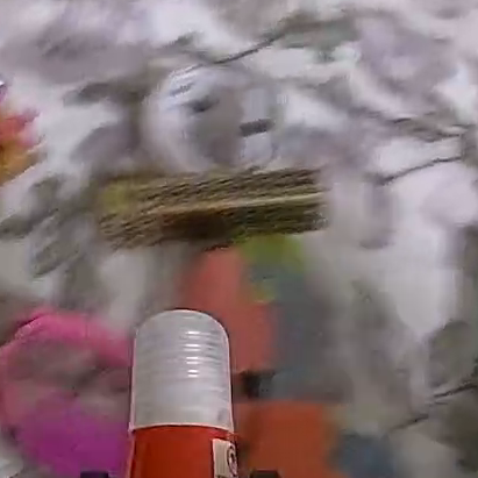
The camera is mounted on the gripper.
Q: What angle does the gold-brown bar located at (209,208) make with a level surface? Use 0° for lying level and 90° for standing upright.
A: 15°
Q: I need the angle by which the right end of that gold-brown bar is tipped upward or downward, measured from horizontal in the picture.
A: 4° up
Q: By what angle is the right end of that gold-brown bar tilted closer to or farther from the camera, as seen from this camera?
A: 2° farther
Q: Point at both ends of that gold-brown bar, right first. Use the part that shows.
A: (324,202) and (94,216)
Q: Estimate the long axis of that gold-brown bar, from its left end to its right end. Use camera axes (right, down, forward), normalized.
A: x=1.00, y=-0.06, z=0.07
